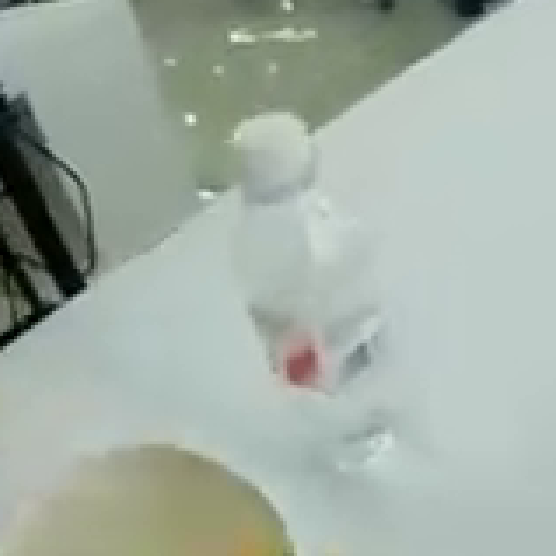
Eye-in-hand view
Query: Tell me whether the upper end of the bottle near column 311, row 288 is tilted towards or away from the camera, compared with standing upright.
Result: Away from the camera
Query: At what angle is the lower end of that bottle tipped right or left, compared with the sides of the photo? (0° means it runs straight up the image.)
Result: Right by 15 deg
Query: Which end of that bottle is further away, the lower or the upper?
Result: The lower end
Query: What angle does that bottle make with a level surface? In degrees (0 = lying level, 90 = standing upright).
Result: 79 deg
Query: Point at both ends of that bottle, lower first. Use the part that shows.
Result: column 359, row 463 and column 264, row 114
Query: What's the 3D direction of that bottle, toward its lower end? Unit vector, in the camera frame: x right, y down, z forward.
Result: [0.26, 0.89, 0.37]
